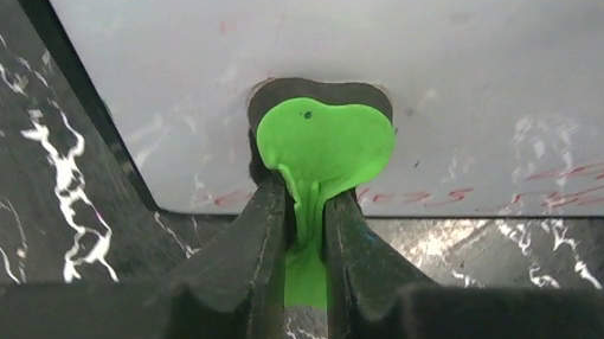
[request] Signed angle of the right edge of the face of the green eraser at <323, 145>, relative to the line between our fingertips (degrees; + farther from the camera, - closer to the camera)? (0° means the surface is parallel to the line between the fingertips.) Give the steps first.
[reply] Normal (right, down, forward): [-0.01, 0.53, -0.85]
Line between the fingertips: [1.00, 0.00, -0.02]
Result: 0
